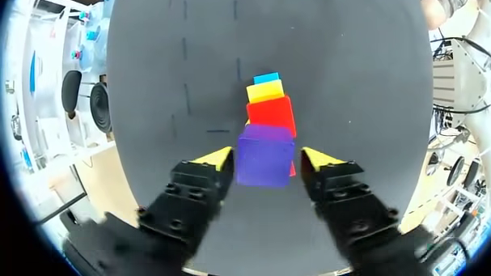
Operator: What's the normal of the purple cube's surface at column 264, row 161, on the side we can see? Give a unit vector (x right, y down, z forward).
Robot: (-0.18, 0.37, -0.91)
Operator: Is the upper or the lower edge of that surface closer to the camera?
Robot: the upper edge
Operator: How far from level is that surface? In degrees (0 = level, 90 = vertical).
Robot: 3 deg
